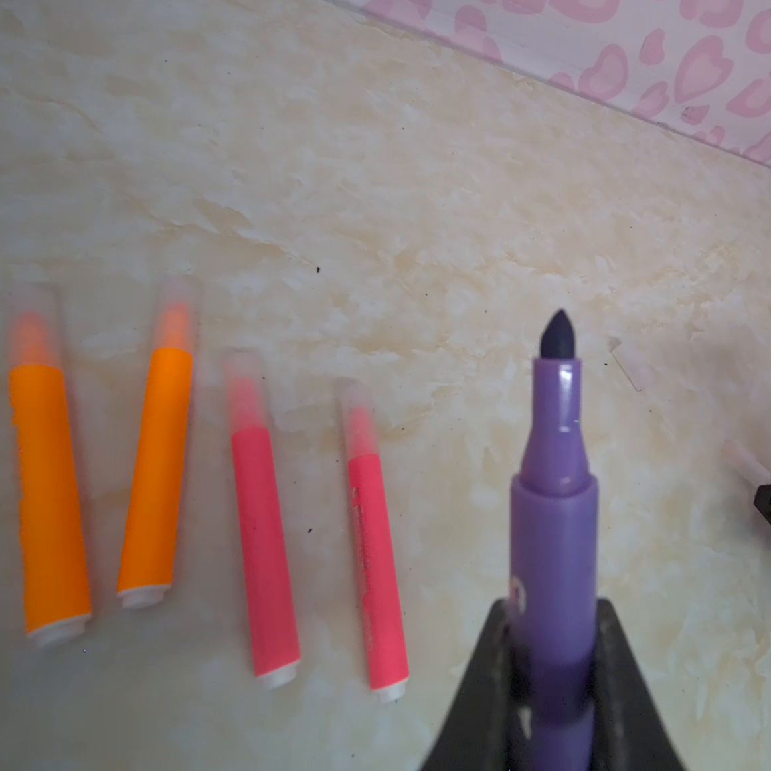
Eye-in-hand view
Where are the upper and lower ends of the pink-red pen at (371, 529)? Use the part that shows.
(351, 382) and (394, 700)

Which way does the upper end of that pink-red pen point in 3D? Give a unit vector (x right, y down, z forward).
x=-0.15, y=-0.90, z=0.41

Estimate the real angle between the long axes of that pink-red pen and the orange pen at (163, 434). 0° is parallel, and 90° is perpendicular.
5°

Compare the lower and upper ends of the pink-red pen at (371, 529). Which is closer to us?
the lower end

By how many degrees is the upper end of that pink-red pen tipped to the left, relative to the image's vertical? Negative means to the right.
8

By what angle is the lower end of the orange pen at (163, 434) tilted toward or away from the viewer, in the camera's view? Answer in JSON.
{"direction": "toward", "degrees": 23}

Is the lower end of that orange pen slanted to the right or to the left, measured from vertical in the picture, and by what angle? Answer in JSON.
{"direction": "left", "degrees": 7}

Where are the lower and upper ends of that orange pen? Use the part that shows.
(141, 607) and (183, 277)

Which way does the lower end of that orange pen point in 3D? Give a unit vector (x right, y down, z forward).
x=0.08, y=0.89, z=-0.44

